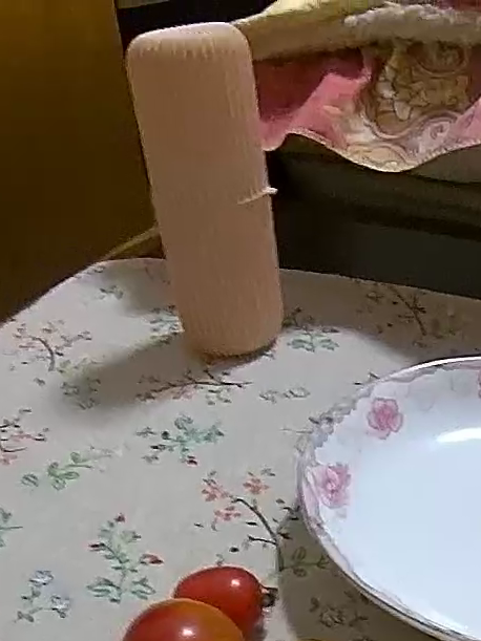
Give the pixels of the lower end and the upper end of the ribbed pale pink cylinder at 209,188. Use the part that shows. 234,355 and 183,26
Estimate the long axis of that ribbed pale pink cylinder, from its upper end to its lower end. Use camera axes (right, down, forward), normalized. [0.11, 0.88, 0.47]
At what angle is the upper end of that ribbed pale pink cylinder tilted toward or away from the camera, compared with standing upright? 1° toward
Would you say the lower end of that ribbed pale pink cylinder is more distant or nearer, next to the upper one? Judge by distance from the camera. more distant
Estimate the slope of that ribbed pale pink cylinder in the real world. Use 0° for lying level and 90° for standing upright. 88°
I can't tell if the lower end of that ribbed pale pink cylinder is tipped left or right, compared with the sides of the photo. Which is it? right
